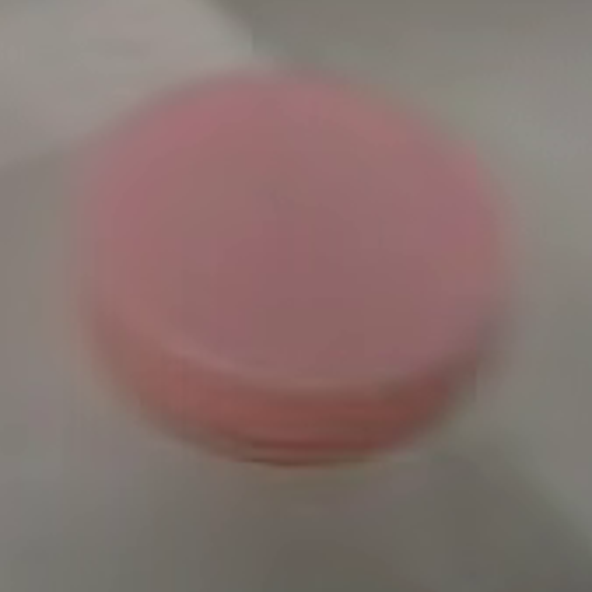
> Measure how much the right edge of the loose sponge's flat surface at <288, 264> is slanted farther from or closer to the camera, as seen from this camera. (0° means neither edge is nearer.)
4° farther from the camera
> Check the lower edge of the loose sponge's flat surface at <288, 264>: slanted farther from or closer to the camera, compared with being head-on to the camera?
Closer to the camera
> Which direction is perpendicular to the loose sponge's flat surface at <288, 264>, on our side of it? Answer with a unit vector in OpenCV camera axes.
[0.06, -0.65, -0.76]
